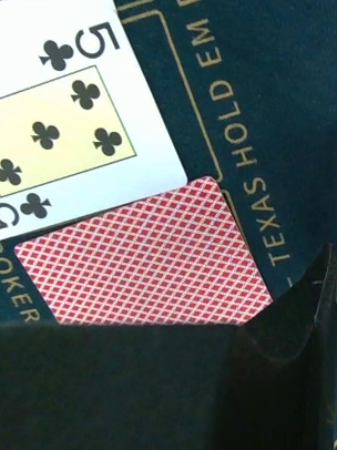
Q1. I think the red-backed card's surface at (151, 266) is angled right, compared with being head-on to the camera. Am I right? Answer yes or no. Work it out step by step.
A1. Normal (right, down, forward): (-0.41, 0.37, -0.83)
Result: No

